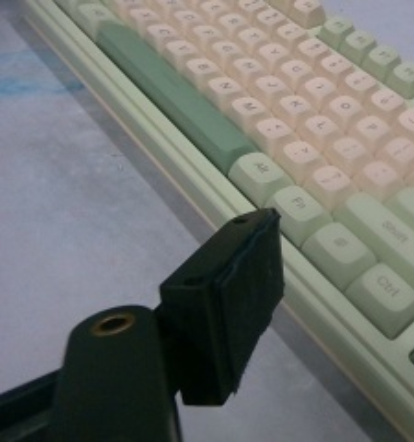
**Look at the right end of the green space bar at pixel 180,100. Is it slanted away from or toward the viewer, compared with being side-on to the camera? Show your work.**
Ends: right 241,162; left 104,24
Axis, left to right (right, down, forward): x=0.49, y=0.62, z=-0.61
Result: Toward

